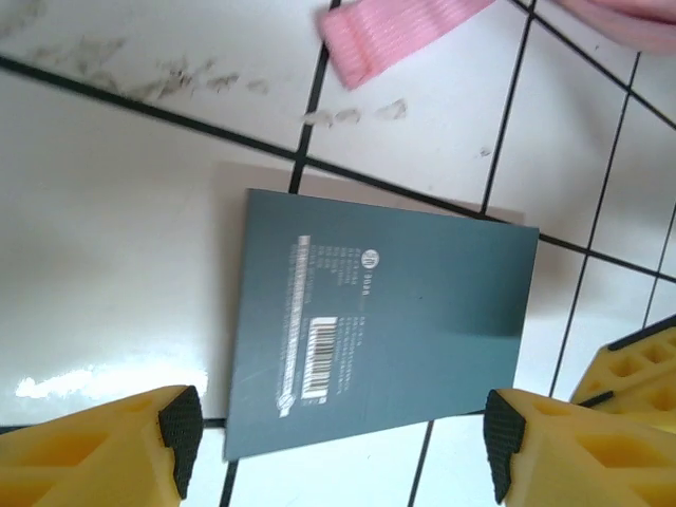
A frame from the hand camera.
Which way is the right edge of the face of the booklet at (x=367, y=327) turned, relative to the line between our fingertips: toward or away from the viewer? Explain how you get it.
Normal (right, down, forward): [0.51, 0.14, -0.85]
Line between the fingertips: [1.00, 0.00, 0.00]
Result: away
